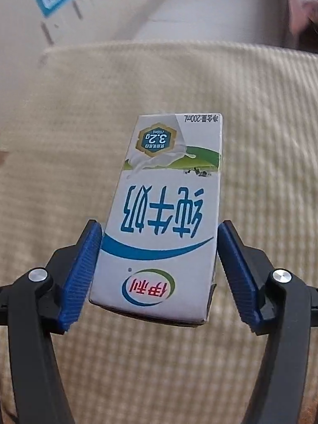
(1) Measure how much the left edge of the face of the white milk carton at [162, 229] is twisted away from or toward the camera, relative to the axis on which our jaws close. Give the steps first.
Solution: Normal (right, down, forward): x=-0.20, y=-0.45, z=-0.87
Line between the fingertips: x=1.00, y=0.00, z=0.01
Result: 12 deg away from the camera
